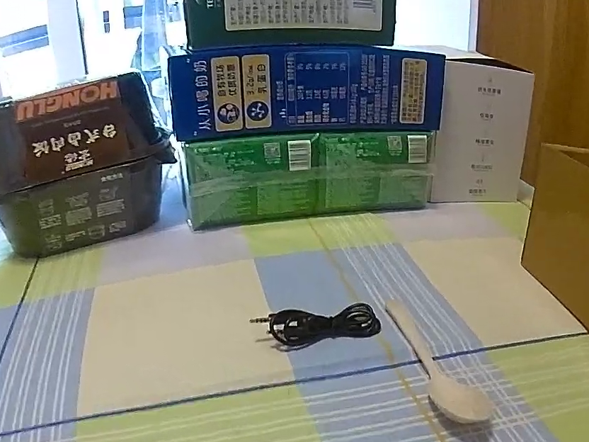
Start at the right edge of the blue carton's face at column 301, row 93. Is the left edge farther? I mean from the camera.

No.

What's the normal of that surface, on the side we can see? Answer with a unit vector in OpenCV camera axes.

[0.25, 0.36, -0.90]

